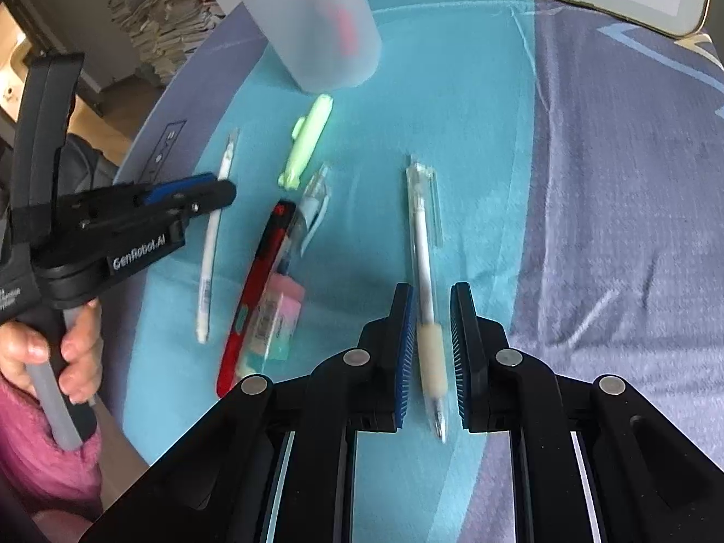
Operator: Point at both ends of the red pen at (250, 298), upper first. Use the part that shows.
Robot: (290, 201) and (219, 397)
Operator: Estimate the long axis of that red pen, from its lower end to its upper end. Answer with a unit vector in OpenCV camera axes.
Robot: [0.34, -0.93, 0.14]
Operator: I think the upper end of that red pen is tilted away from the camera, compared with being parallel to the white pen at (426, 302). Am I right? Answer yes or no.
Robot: No.
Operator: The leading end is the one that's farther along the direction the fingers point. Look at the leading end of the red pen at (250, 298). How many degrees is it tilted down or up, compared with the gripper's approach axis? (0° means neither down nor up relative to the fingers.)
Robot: 51° up.
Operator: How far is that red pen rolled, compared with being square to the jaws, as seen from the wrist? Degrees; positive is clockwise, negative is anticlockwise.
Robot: 21
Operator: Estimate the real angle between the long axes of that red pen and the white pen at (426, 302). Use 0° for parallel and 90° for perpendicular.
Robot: 23°.
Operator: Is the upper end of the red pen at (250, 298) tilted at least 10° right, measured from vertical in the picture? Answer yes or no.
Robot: Yes.
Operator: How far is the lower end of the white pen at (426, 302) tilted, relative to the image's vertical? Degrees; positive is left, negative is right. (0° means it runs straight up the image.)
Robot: -5
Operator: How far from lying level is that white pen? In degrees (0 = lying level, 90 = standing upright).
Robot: 2°.
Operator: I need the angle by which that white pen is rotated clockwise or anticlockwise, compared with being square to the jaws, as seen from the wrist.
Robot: 8° anticlockwise.
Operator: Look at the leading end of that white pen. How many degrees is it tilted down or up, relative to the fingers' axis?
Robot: 45° up.
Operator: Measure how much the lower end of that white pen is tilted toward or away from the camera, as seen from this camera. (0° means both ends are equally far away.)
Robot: 16° toward the camera.
